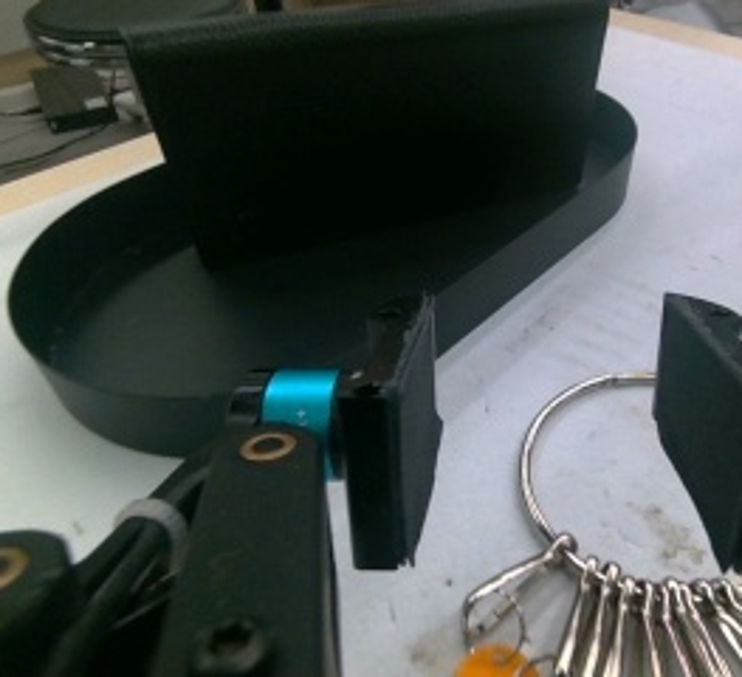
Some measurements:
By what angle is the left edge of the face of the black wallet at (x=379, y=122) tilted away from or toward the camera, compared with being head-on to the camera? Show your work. Normal (right, down, forward): [0.29, 0.66, -0.69]
Result: toward the camera by 18°
